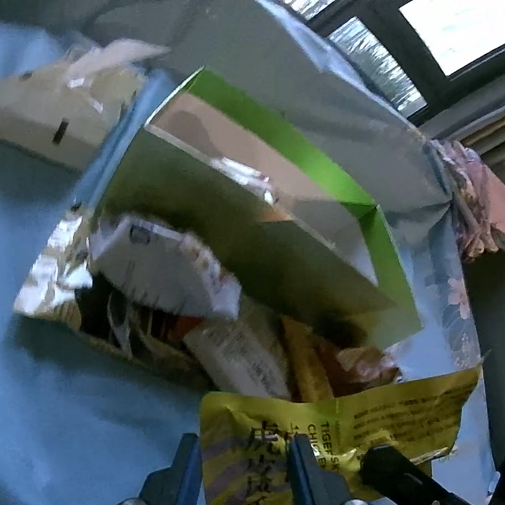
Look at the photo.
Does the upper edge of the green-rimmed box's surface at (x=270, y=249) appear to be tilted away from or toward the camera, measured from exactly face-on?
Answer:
Toward
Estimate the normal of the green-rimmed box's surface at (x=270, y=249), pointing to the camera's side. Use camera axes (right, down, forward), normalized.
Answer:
(-0.03, 0.65, -0.76)
